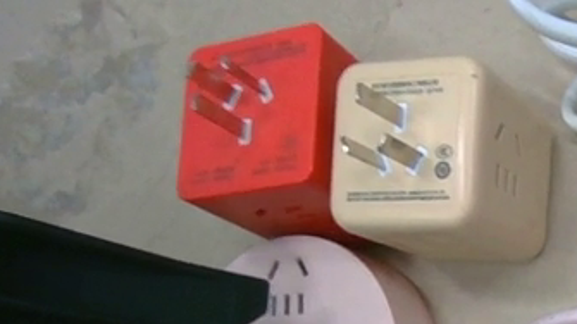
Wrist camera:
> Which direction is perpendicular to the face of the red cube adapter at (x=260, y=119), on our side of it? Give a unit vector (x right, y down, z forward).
(-0.64, -0.37, -0.68)
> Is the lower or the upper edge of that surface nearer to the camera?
The lower edge
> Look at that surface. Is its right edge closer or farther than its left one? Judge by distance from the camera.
Closer
